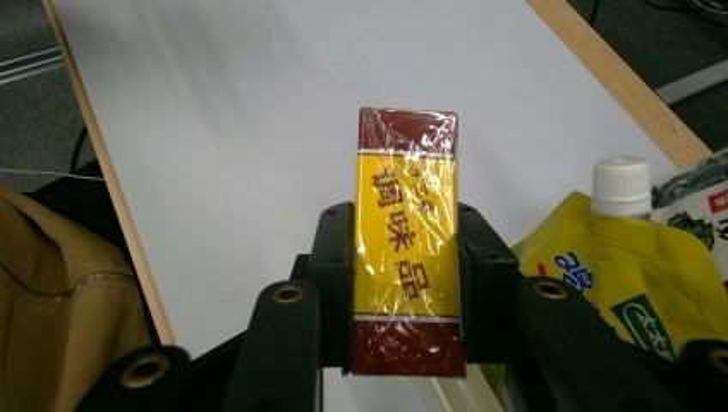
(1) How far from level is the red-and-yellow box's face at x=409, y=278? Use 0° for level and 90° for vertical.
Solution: 7°
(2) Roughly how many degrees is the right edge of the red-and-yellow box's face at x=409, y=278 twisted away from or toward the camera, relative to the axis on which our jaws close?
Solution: 0°
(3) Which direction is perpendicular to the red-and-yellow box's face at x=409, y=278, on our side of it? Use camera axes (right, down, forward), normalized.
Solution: x=0.01, y=-0.26, z=-0.97
